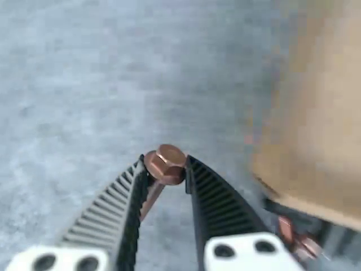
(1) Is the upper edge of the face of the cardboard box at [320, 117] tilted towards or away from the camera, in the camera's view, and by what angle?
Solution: towards the camera by 3 degrees
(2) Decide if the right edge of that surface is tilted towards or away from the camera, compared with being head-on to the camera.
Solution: away from the camera
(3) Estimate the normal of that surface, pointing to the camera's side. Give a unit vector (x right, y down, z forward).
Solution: x=0.09, y=0.11, z=-0.99
